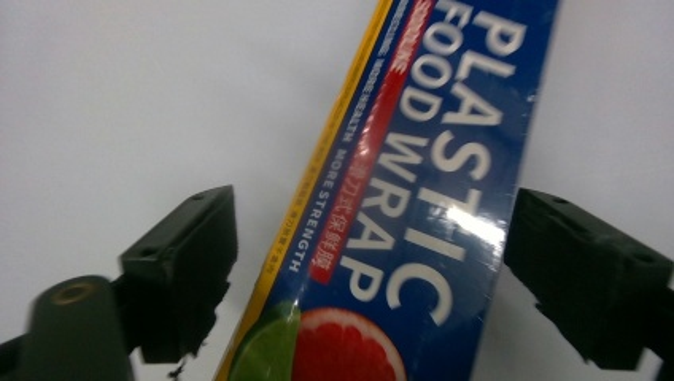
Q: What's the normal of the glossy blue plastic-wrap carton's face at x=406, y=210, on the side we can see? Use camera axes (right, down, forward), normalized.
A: (-0.05, -0.29, -0.96)
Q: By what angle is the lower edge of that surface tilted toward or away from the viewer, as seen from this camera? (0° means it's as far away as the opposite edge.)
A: toward by 14 deg
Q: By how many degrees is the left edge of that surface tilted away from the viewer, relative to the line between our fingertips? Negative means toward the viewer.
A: 3
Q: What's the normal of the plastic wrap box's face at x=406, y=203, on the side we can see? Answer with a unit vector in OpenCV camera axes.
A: (-0.05, -0.29, -0.96)
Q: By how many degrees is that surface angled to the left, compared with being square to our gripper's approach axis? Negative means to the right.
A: 4
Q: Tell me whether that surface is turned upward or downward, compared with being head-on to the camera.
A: up
